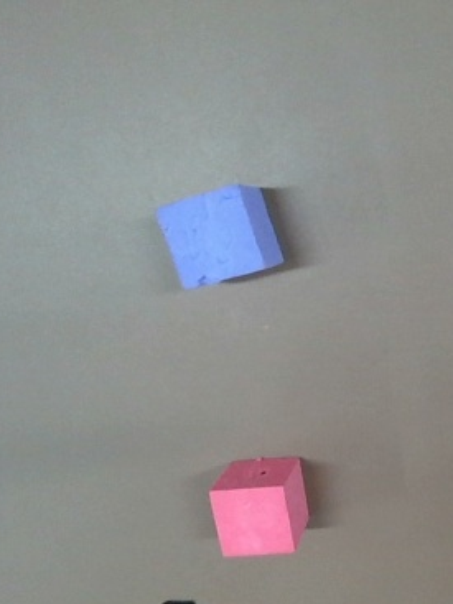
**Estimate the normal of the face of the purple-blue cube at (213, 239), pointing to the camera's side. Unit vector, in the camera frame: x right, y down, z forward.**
(-0.30, 0.14, -0.94)

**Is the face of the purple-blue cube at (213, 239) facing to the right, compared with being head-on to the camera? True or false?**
False.

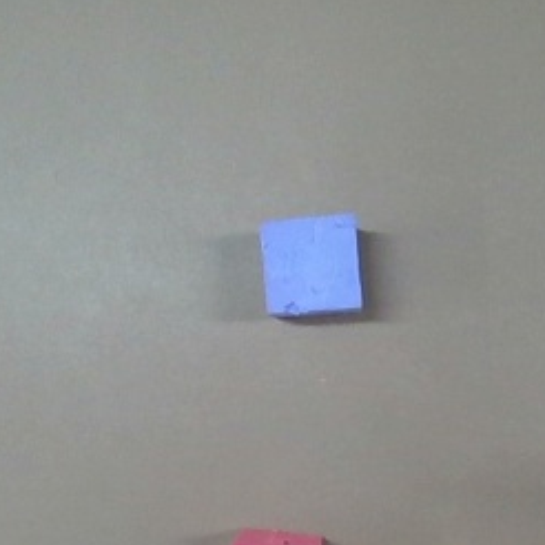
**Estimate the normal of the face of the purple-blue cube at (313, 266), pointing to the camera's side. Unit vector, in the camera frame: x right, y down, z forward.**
(-0.08, -0.10, -0.99)

